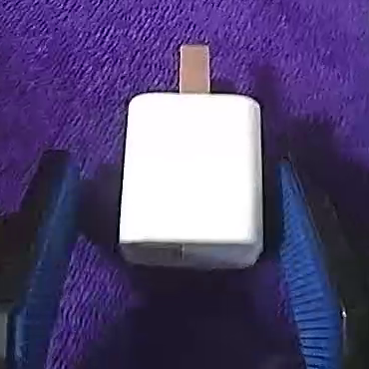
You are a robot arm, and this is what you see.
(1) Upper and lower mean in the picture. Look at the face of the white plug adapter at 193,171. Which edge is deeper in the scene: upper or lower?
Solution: The upper edge
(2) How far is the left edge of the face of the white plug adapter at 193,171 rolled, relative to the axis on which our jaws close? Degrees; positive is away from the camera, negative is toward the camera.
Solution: 3
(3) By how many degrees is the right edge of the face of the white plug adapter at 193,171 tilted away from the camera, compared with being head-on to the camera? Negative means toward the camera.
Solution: -2
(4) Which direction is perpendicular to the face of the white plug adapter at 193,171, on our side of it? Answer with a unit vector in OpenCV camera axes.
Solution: [-0.05, -0.29, -0.95]
